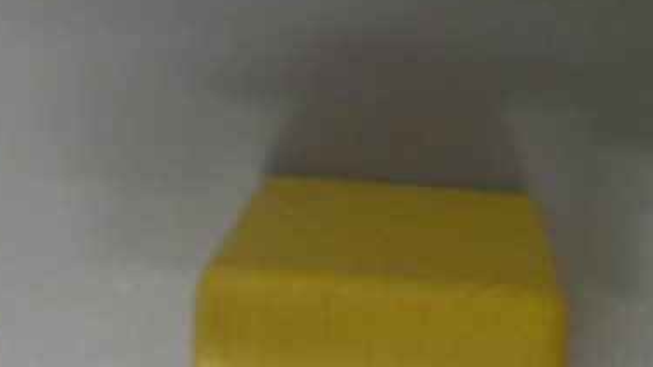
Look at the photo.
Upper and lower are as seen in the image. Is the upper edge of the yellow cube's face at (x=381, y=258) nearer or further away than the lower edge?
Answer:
Further away
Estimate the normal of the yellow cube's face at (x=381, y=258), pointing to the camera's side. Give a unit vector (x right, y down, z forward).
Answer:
[0.05, -0.95, -0.30]
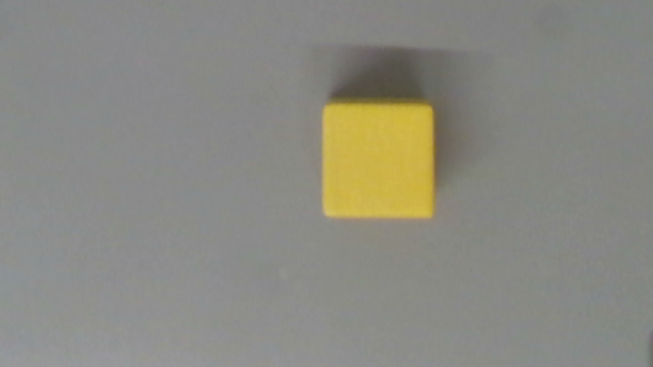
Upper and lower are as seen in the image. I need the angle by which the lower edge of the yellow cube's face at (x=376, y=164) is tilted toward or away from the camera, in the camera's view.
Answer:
9 deg away
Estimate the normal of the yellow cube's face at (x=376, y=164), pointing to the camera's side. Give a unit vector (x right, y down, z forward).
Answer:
[-0.02, 0.17, -0.99]
